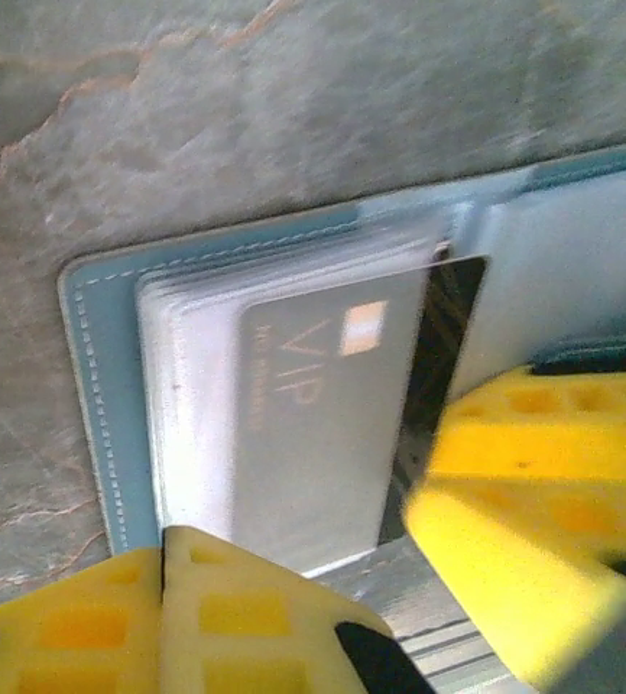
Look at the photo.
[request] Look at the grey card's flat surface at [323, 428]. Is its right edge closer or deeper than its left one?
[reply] deeper
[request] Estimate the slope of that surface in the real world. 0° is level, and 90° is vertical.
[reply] 1 degree
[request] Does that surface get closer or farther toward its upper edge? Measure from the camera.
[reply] closer
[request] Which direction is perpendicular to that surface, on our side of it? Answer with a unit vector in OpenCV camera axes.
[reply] x=0.53, y=0.51, z=-0.68
